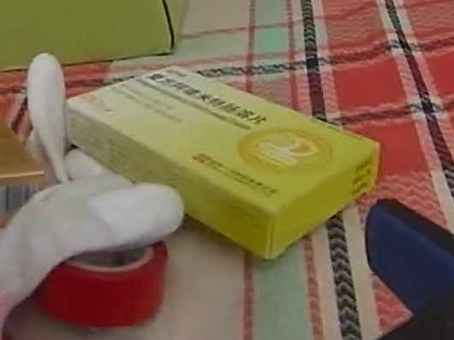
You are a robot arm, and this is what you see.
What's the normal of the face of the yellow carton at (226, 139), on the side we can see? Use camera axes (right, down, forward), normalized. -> (0.03, -0.86, -0.51)
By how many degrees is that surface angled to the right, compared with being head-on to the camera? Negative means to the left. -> 3
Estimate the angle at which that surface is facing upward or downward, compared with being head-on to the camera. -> upward by 62°
